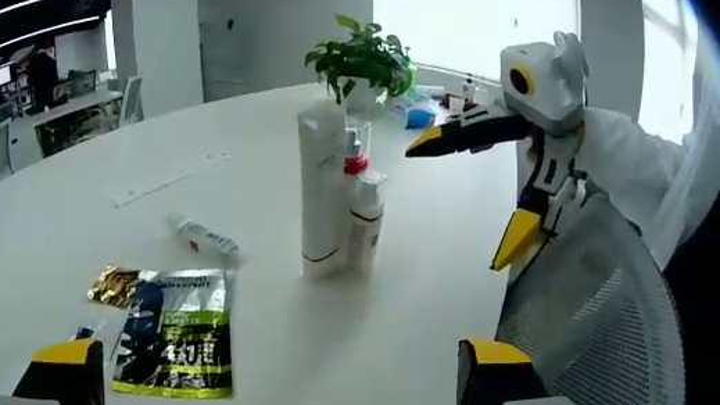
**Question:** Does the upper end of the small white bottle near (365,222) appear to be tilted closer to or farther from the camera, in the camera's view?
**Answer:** Closer.

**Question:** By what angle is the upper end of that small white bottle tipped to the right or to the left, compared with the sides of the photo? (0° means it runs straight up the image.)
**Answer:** Right by 5°.

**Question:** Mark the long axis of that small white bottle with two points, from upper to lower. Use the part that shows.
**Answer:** (369,171) and (359,273)

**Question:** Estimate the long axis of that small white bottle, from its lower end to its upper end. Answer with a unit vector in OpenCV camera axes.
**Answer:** x=0.07, y=-0.89, z=-0.44

